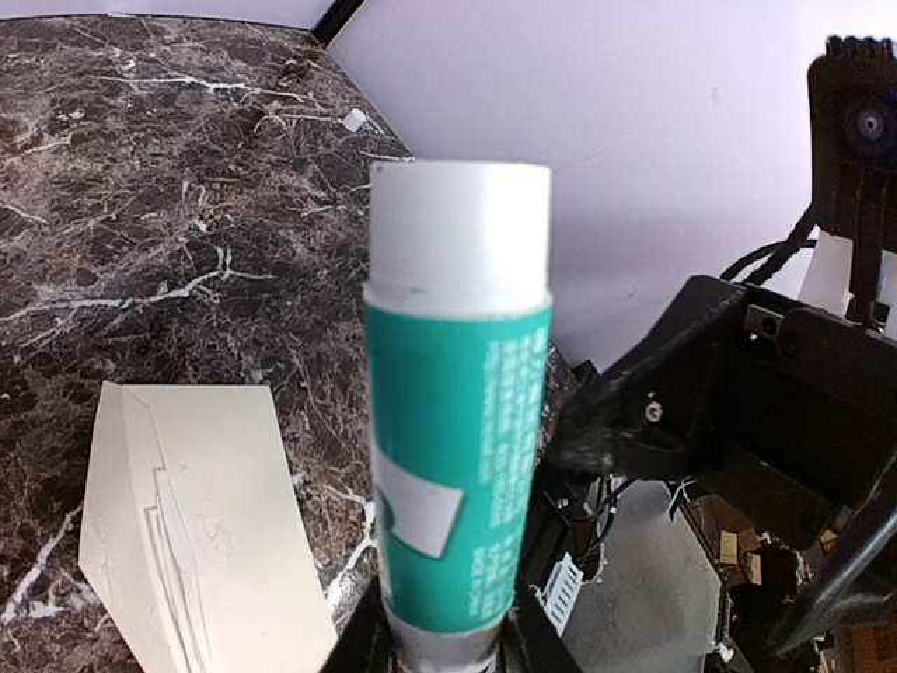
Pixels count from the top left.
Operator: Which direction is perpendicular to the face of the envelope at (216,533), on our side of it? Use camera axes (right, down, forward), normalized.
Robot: x=0.67, y=-0.47, z=-0.57
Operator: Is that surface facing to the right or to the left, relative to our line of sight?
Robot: Right
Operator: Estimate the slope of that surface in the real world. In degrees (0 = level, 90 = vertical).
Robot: 1 degree
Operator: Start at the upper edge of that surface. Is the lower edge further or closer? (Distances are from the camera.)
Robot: Closer
